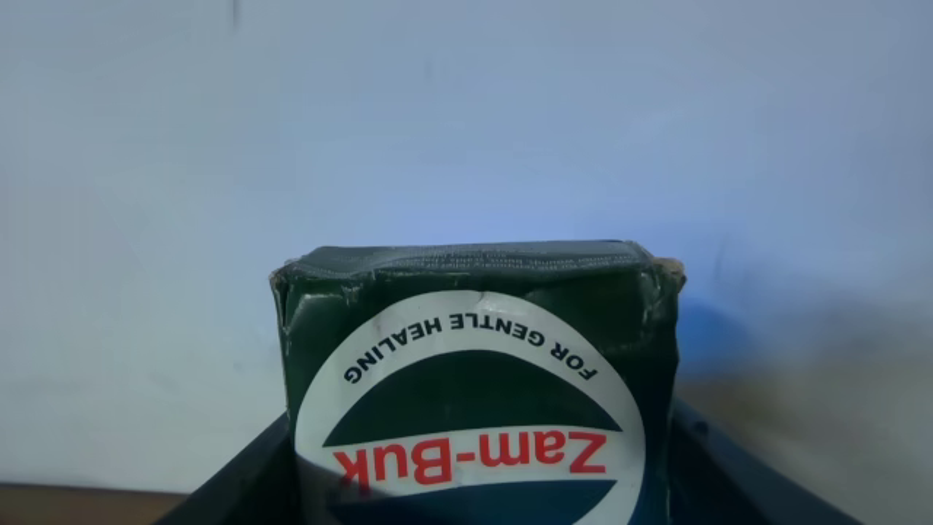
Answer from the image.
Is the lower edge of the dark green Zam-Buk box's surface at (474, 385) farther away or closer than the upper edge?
farther away
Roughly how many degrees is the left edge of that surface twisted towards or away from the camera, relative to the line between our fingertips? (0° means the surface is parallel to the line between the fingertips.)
0°
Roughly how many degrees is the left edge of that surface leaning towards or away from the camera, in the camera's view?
1° towards
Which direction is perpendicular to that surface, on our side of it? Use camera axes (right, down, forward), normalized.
[0.01, 0.13, -0.99]
